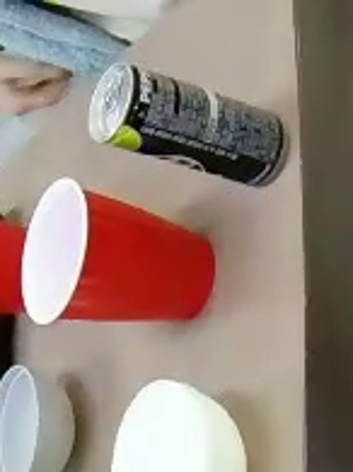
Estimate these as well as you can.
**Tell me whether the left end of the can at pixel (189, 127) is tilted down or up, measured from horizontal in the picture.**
up

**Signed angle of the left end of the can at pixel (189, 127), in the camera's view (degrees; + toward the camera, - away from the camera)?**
28

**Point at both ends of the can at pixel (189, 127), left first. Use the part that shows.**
(93, 97) and (283, 160)

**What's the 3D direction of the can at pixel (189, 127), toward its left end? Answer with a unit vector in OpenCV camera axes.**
[-0.85, -0.23, -0.48]

